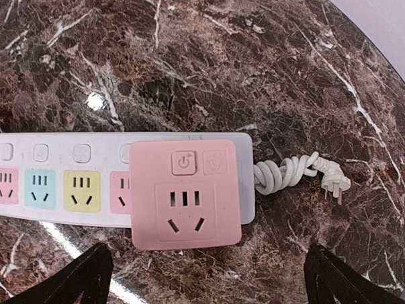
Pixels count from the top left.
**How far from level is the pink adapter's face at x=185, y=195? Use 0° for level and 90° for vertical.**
4 degrees

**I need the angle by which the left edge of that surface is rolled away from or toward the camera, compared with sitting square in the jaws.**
toward the camera by 6 degrees

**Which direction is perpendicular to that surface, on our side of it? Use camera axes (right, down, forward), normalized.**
[0.08, -0.17, -0.98]

